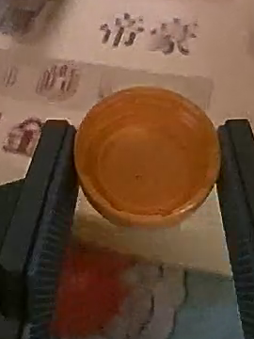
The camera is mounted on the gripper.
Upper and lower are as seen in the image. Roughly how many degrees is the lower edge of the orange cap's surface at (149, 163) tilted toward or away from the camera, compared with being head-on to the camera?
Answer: Toward the camera by 7 degrees.
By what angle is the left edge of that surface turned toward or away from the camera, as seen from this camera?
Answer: Away from the camera by 5 degrees.
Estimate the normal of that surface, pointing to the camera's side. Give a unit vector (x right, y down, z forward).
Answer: (-0.12, -0.11, -0.99)
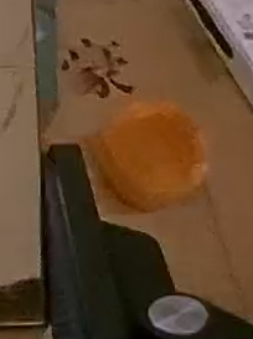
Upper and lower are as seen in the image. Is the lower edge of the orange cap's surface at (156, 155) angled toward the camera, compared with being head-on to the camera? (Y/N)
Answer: Y
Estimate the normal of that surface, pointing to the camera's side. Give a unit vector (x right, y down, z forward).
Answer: (0.34, -0.31, -0.89)
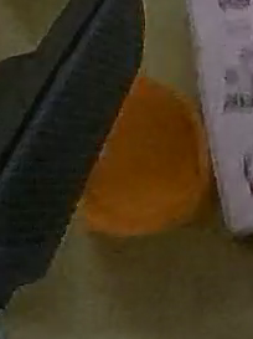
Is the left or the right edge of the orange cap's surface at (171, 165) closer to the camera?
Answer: The right edge.
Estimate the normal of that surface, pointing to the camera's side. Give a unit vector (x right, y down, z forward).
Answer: (-0.42, -0.12, -0.90)
